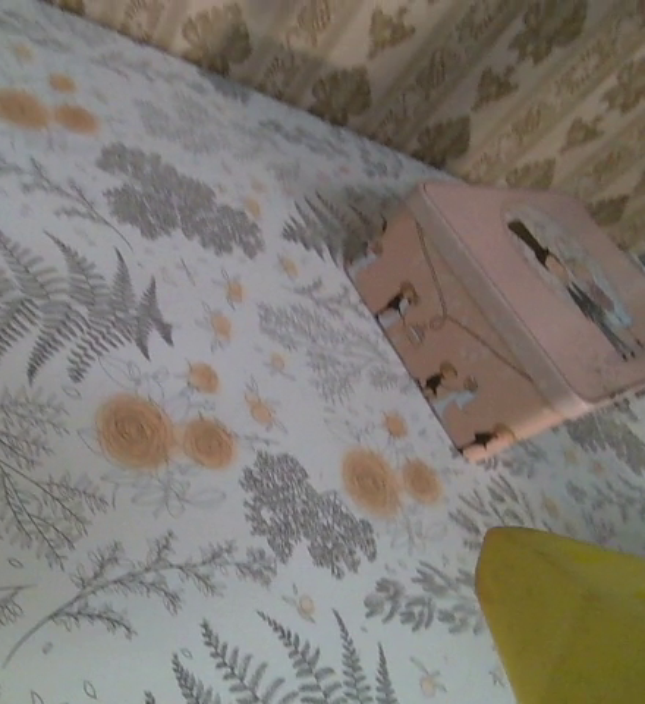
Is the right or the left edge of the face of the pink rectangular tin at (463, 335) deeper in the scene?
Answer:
The left edge.
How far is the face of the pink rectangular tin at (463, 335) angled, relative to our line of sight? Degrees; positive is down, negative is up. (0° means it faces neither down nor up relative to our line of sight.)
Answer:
9
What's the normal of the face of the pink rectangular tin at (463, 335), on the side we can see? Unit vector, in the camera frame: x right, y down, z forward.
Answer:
(-0.68, 0.15, -0.72)
